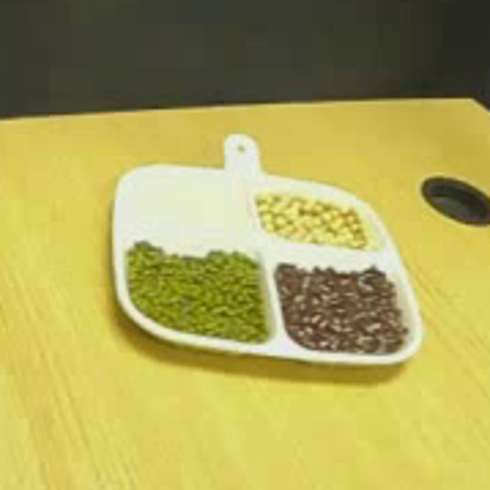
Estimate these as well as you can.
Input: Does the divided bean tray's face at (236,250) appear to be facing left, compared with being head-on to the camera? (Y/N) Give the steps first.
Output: Normal (right, down, forward): (0.20, -0.78, -0.59)
Result: N
